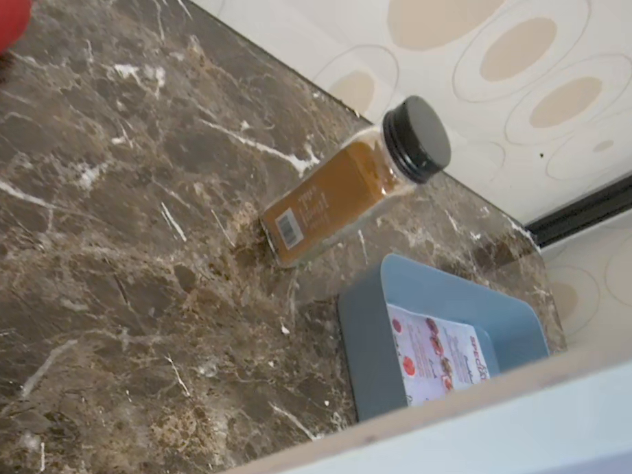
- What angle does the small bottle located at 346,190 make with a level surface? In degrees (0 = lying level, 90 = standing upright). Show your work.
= Ends: left 270,249; right 439,119
Axis, right to left (right, down, forward): x=-0.75, y=0.49, z=0.44
Up: x=0.74, y=-0.46, z=-0.49
Result: 87°
